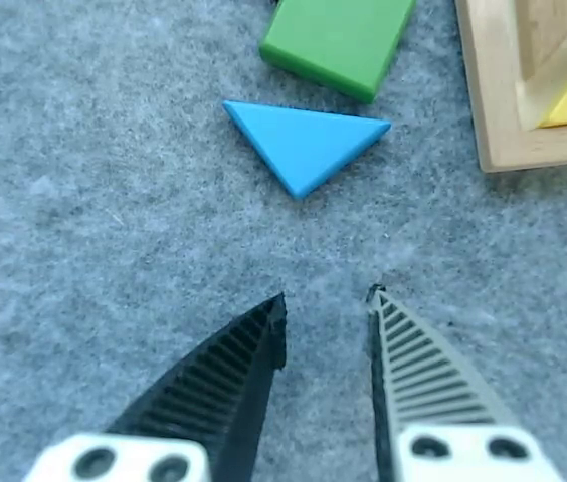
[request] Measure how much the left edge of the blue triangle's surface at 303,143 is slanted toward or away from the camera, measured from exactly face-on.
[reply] 0 degrees.
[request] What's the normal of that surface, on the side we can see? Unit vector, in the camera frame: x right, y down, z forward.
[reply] [-0.04, -0.06, -1.00]
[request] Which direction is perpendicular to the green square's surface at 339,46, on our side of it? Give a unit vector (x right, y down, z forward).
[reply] [-0.06, -0.04, -1.00]
